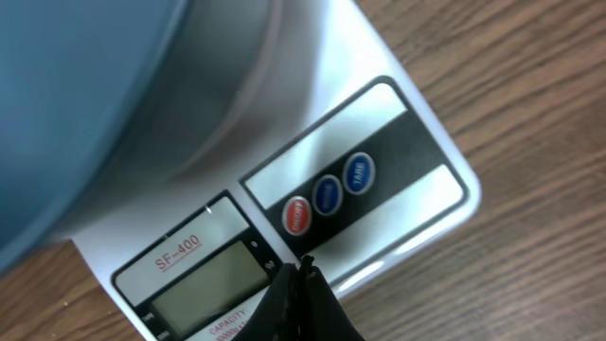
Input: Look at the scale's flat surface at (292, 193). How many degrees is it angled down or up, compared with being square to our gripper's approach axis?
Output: Up by 18°
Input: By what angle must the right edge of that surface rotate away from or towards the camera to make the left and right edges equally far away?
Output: Turn it away from the camera by 8°
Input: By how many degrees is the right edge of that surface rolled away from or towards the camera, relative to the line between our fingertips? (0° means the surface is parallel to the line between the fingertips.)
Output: Towards by 6°
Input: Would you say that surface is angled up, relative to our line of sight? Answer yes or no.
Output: No
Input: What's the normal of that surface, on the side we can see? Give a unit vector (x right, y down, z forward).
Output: [-0.10, 0.13, -0.99]
